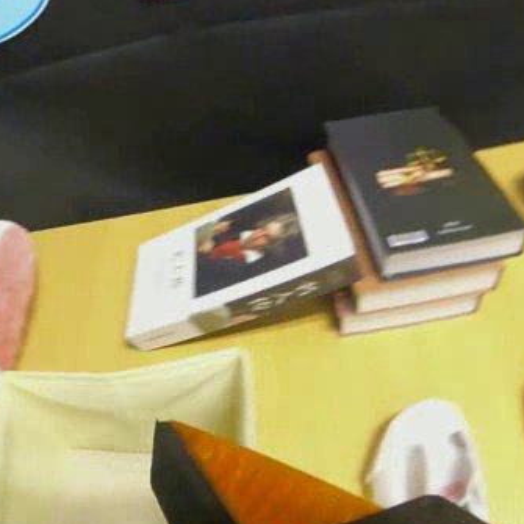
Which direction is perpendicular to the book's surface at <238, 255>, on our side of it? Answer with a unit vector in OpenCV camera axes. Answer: (-0.43, -0.63, -0.65)
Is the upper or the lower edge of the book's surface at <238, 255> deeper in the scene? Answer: upper
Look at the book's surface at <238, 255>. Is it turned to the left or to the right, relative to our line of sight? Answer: left
